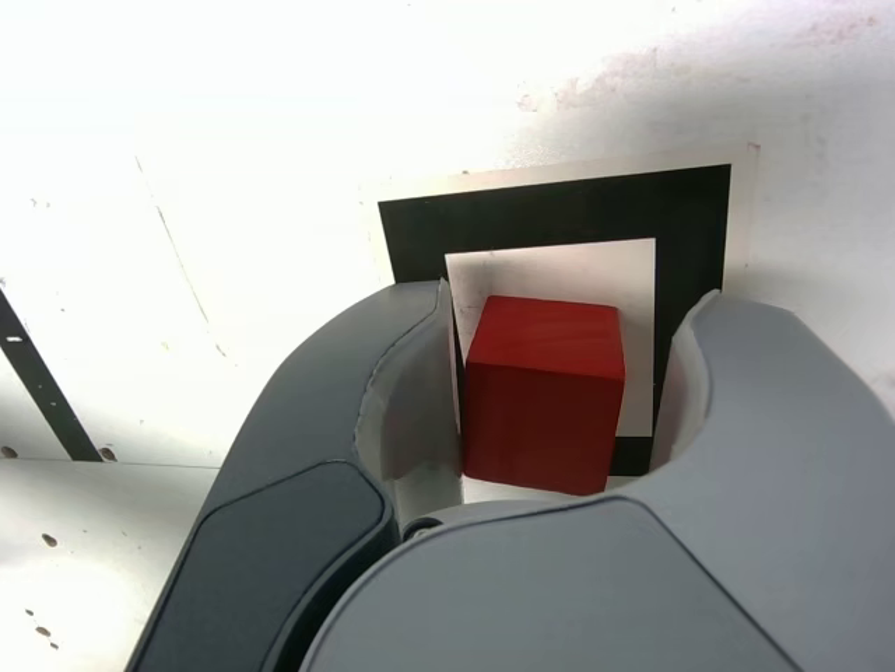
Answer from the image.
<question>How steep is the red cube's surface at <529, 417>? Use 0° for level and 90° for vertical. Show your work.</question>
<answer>Normal (right, down, forward): x=-0.28, y=0.39, z=-0.88
Up: x=-0.22, y=0.48, z=-0.85
Result: 7 deg</answer>
